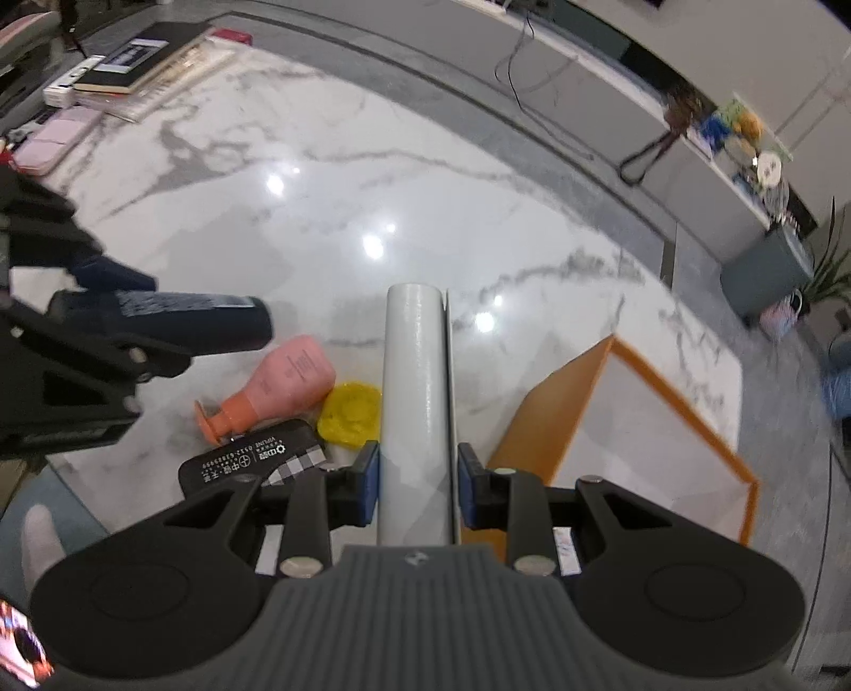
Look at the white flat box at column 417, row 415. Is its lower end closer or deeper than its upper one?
Closer
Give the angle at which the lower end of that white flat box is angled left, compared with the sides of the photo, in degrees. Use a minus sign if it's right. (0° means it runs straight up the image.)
1
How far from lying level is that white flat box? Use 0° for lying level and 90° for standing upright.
6°
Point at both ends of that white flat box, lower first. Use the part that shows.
column 415, row 546 and column 419, row 284
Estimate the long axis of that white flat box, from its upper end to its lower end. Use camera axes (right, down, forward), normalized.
[0.00, 0.85, -0.52]
